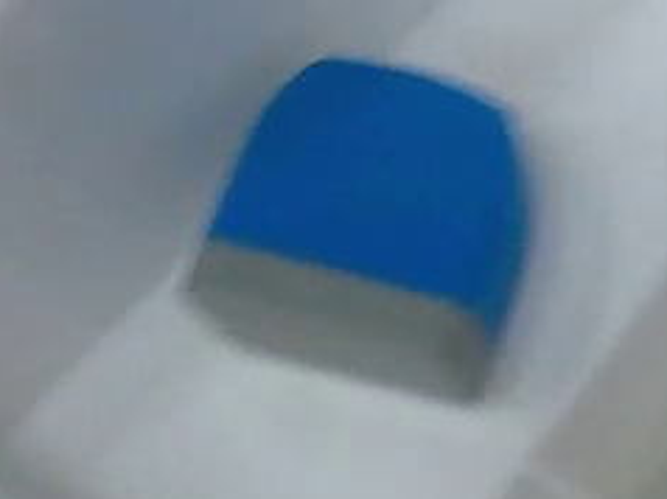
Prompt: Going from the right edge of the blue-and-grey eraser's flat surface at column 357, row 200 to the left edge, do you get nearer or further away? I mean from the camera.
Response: Further away.

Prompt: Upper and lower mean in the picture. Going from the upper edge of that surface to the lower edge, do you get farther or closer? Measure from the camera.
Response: Closer.

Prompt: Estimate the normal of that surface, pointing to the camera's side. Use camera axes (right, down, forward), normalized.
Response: x=-0.25, y=-0.52, z=-0.82

